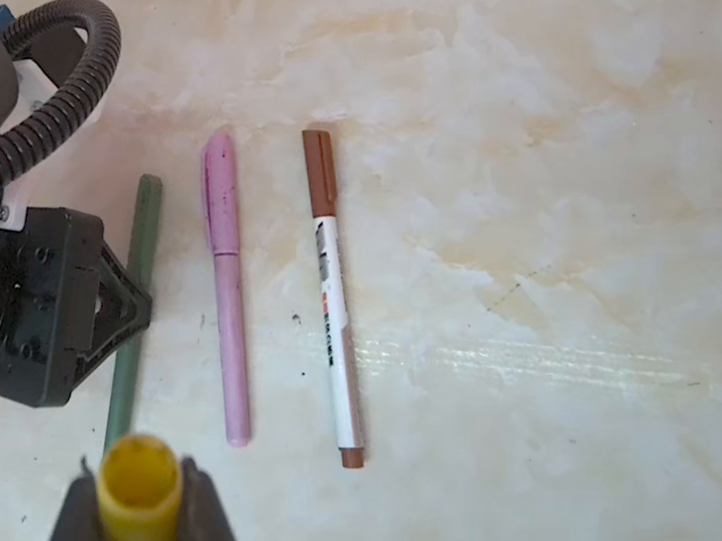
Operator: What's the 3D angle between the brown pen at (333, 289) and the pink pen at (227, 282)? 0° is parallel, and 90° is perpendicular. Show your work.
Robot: Ends: lower (353, 468); upper (315, 129)
Axis, upper to lower (right, down, forward): (0.10, 0.99, -0.12)
Other ends: upper (216, 132); lower (239, 446)
Other axis, lower to upper: (-0.10, -0.99, 0.09)
Result: 1°
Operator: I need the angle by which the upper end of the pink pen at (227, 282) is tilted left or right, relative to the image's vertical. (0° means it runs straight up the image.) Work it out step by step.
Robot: Ends: upper (216, 132); lower (239, 446)
Result: left by 4°
